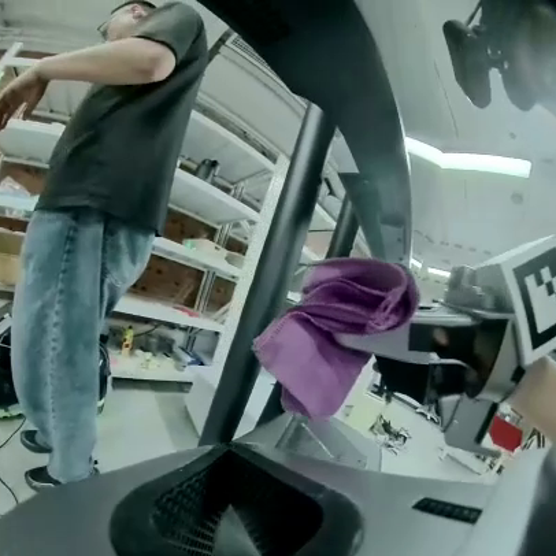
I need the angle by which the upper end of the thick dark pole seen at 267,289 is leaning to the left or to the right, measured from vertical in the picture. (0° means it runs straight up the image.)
Right by 18°.
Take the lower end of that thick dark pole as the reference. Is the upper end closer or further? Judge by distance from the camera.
Further.
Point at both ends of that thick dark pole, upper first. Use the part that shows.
322,107 and 210,448
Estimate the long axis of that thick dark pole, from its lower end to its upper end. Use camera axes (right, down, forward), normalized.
[0.31, -0.94, 0.15]
